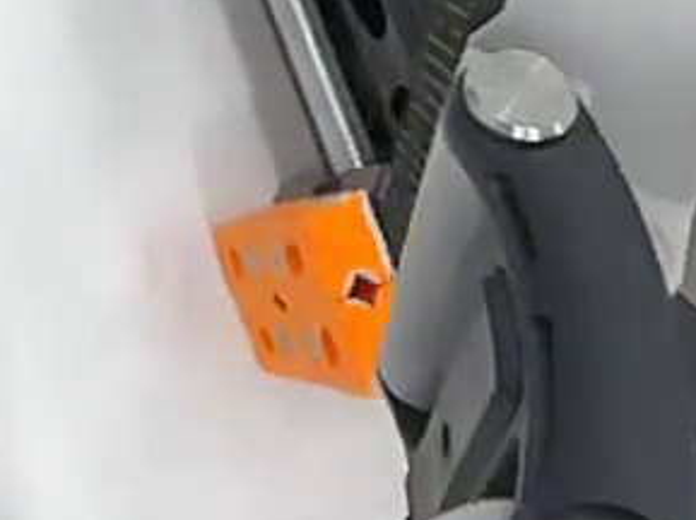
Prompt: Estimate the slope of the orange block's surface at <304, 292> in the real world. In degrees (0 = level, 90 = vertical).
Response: 82 degrees

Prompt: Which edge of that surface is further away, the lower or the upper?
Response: lower

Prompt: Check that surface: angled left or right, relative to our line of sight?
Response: left

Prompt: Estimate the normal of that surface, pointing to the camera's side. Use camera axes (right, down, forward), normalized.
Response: x=-0.78, y=0.41, z=-0.48

